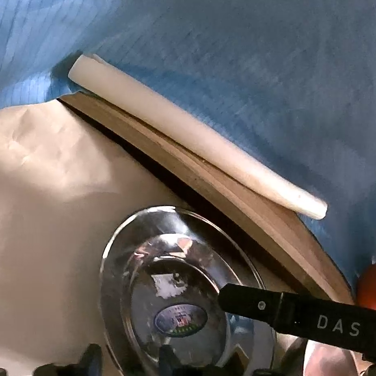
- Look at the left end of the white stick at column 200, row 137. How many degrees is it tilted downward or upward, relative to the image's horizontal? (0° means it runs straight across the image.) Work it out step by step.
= Ends: left column 71, row 68; right column 316, row 226
Result: up by 33°
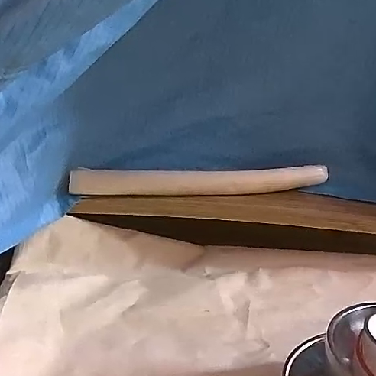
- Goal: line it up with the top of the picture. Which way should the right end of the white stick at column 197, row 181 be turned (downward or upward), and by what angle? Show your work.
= Ends: right column 327, row 182; left column 69, row 188
Result: turn it down by 1°
